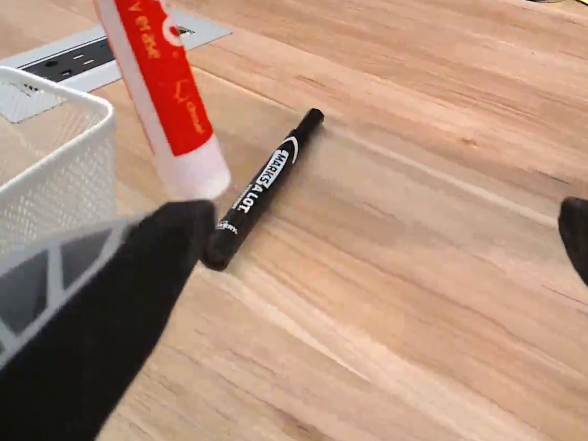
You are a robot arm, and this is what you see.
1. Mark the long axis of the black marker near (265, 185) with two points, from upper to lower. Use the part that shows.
(319, 110) and (207, 266)
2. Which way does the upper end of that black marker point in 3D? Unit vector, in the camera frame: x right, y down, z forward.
[0.37, -0.64, 0.67]
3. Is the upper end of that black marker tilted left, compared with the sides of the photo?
Nope
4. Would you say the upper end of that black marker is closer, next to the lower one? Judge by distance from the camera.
Nope
